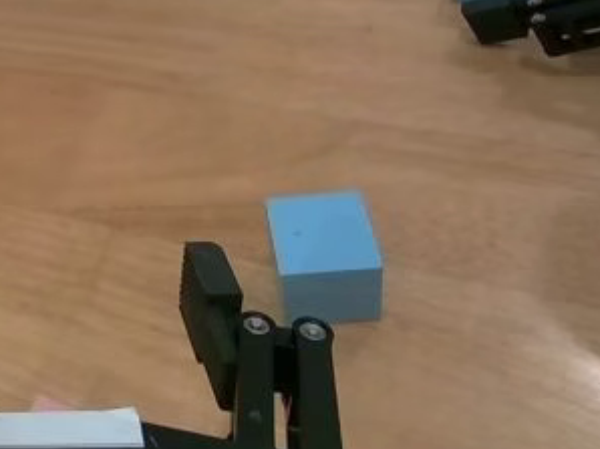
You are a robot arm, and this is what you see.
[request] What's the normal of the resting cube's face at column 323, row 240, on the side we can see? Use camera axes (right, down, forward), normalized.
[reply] [0.00, -0.61, -0.80]
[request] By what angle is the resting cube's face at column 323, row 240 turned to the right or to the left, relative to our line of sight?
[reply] to the right by 1°
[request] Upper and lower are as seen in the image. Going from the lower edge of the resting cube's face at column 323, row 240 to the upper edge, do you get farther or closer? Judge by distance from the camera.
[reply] farther
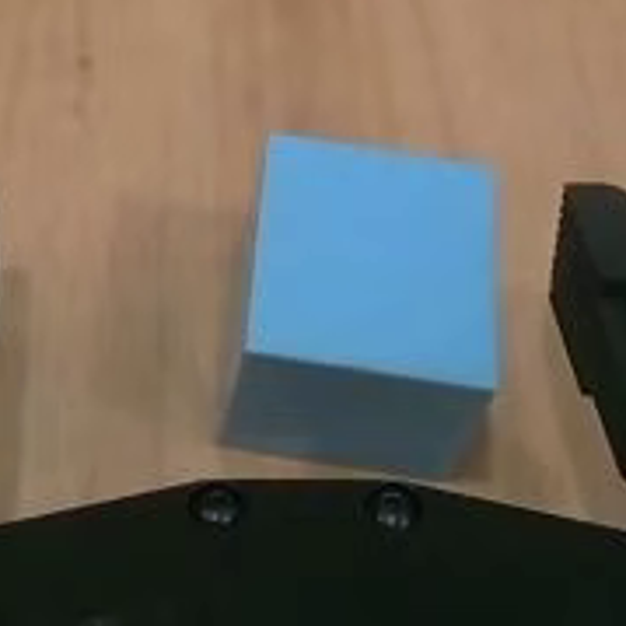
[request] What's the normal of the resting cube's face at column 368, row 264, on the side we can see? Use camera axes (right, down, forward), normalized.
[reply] [0.15, -0.40, -0.90]
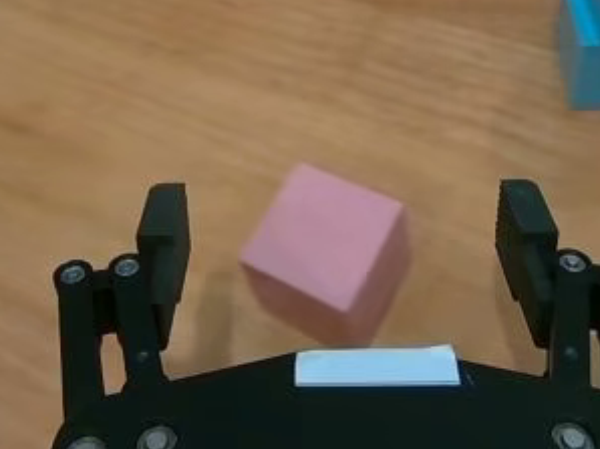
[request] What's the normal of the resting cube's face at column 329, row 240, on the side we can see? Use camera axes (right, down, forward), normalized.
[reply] [-0.16, -0.47, -0.87]
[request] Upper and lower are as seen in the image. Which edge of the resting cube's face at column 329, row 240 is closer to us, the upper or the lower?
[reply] the lower edge
